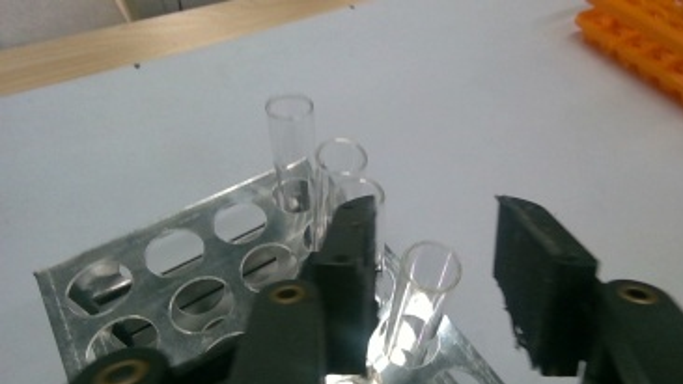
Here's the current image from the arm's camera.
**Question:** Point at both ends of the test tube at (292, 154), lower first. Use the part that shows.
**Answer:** (294, 211) and (291, 95)

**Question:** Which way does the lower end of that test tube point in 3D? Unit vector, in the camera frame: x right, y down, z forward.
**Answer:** [-0.08, 0.63, 0.77]

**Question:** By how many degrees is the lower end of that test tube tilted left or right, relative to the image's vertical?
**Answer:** Right by 1 degree

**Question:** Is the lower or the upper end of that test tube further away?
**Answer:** The lower end

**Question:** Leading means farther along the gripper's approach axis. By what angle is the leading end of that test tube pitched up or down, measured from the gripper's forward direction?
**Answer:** Down by 54 degrees

